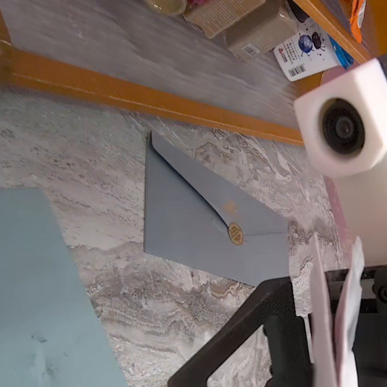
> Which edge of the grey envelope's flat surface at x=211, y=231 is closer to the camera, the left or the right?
left
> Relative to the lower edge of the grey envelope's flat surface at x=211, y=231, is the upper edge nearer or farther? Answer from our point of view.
farther
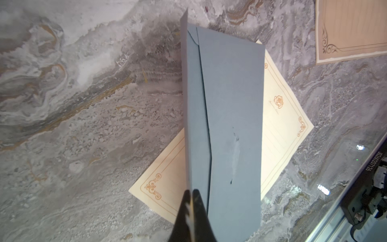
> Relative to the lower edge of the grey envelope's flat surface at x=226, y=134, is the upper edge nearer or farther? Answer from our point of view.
nearer
